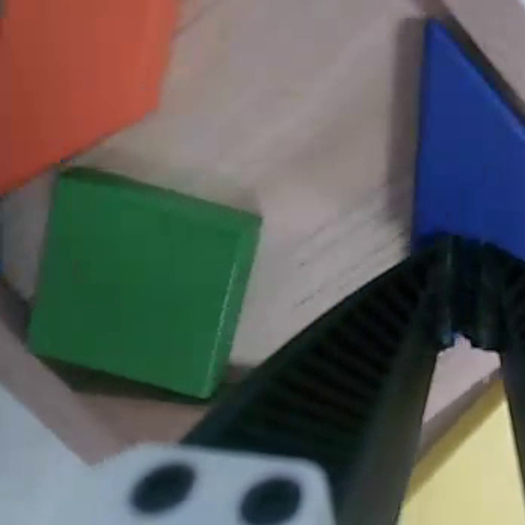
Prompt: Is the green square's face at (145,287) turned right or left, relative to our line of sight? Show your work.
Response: Normal (right, down, forward): x=-0.31, y=0.38, z=-0.87
Result: left

